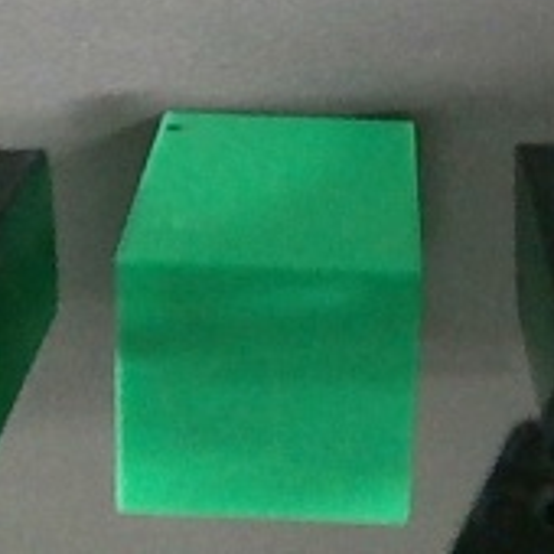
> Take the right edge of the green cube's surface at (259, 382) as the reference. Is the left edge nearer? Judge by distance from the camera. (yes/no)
no
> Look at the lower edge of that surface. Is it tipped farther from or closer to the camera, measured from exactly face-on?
farther
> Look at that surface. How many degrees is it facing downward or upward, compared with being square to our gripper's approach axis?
down by 2 degrees
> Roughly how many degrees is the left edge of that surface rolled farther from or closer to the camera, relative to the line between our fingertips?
farther by 3 degrees
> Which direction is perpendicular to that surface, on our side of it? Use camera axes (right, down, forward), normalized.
(-0.12, 0.47, -0.88)
